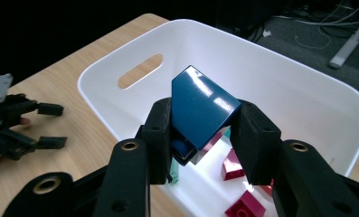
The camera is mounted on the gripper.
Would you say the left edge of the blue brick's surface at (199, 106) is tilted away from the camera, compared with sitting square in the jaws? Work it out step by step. Normal (right, down, forward): [-0.21, -0.29, -0.93]
Line between the fingertips: [1.00, 0.01, -0.03]
Result: yes
